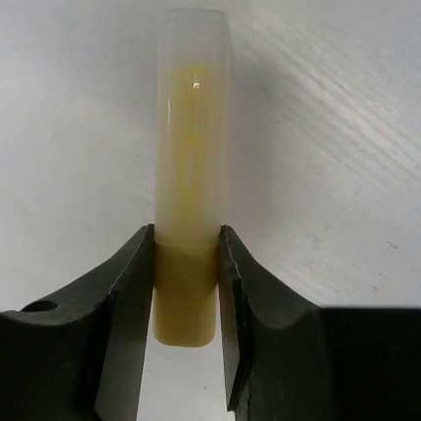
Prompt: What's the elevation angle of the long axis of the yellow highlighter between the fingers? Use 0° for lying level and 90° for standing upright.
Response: 6°

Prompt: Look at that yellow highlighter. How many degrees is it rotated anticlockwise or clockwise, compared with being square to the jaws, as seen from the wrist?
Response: 2° clockwise

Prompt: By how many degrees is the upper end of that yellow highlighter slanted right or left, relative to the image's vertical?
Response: 2° right

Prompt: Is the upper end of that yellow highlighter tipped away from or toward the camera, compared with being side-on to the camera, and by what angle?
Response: 8° toward the camera

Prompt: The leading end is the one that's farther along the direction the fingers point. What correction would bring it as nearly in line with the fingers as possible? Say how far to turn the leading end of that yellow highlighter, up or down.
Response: Turn it 48° down

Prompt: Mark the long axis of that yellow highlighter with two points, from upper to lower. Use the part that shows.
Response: x=194, y=9 and x=184, y=346

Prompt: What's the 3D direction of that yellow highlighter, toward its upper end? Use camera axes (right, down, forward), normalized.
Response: x=0.04, y=-0.98, z=-0.19

